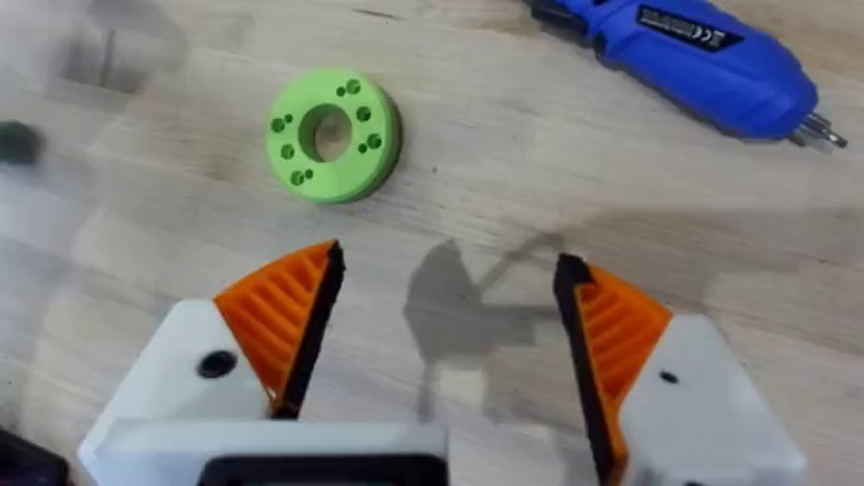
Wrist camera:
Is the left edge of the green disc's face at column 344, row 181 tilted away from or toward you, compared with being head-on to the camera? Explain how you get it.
Normal (right, down, forward): (-0.25, -0.01, -0.97)
Result: Away from me.
